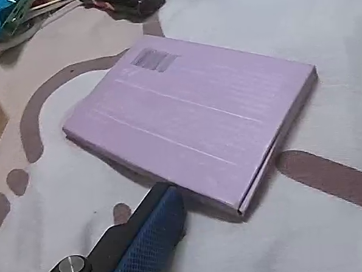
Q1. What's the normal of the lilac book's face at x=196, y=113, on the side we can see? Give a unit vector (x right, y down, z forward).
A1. [-0.34, -0.62, -0.71]

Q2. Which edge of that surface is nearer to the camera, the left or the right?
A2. Right.

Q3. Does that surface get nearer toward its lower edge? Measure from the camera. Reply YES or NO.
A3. YES

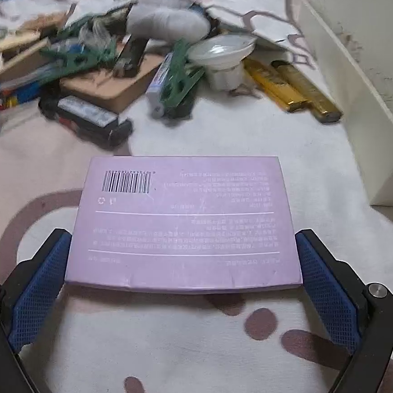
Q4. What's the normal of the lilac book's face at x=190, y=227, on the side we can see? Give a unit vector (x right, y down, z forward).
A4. [0.01, -0.50, -0.87]

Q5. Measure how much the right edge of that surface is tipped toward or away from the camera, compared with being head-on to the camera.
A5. Toward by 1°.

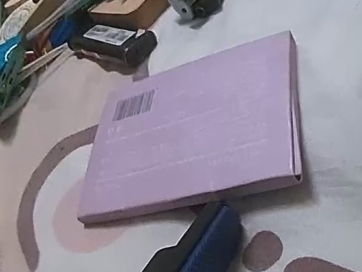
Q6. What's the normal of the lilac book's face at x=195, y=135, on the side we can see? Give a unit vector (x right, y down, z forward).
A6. [-0.55, -0.54, -0.64]

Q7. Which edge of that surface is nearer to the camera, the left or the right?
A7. Right.

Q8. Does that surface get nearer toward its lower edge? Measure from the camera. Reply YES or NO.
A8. YES

